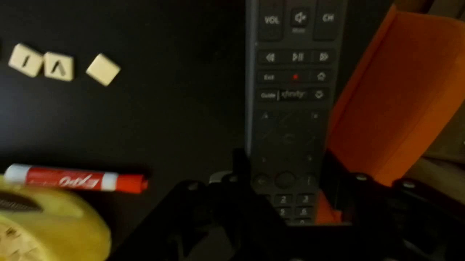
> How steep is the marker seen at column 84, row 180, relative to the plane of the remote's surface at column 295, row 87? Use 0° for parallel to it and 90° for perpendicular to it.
7°
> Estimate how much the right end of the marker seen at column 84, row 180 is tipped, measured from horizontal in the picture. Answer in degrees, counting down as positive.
5
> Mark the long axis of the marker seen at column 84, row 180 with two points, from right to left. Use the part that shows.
column 148, row 185 and column 4, row 173
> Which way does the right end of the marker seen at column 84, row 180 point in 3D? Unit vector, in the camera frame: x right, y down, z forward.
[0.97, 0.14, 0.21]
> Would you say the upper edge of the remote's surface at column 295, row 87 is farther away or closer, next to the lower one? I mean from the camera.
Closer
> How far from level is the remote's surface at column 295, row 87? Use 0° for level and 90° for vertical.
11°
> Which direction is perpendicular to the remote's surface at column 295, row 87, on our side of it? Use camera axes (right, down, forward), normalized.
[0.03, 0.35, -0.93]
